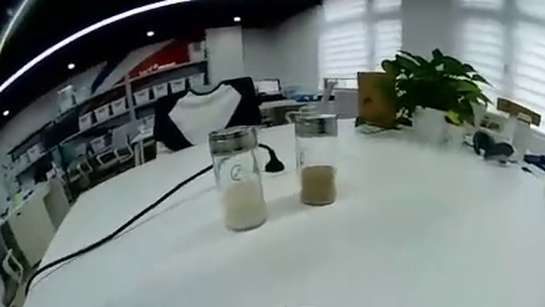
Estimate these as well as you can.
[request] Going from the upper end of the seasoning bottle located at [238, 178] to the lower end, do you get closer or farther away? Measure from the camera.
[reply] farther away
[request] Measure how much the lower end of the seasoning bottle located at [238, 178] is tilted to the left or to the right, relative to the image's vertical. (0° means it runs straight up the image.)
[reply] 11 degrees to the right
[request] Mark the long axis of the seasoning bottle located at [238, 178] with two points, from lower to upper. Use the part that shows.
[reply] [249, 228] and [230, 128]
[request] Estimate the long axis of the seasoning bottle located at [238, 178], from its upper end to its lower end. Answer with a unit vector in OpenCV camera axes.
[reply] x=0.13, y=0.96, z=0.25
